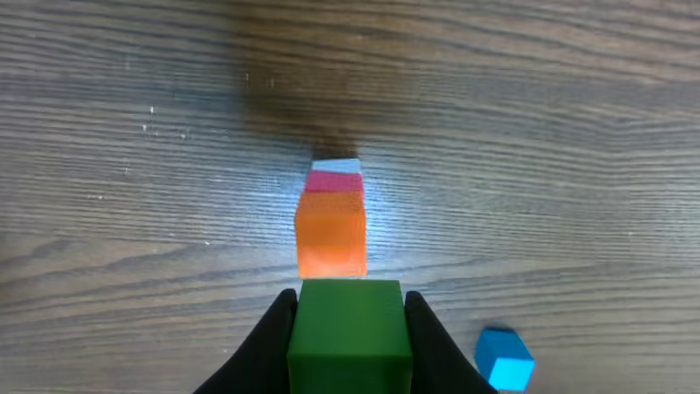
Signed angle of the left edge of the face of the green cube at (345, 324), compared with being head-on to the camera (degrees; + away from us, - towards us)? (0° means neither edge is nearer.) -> 1
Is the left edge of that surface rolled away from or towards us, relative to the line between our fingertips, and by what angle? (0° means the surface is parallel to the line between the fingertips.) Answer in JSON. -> {"direction": "away", "degrees": 1}
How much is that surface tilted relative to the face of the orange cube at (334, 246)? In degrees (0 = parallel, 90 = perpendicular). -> 77°
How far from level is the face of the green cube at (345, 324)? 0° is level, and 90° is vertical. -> 82°
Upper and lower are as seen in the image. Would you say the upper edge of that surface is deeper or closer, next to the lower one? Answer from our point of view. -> deeper
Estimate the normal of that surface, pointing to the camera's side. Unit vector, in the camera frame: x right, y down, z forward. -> (0.00, -0.88, -0.47)
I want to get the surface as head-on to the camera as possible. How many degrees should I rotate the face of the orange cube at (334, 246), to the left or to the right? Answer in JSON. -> {"turn": "right", "degrees": 3}
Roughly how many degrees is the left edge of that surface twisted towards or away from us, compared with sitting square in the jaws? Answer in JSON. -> {"direction": "none", "degrees": 0}
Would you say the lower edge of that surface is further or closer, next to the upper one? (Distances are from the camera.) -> further
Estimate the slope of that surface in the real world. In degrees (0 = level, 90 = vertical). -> 5°
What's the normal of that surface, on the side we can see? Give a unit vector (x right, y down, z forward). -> (-0.01, 0.27, -0.96)
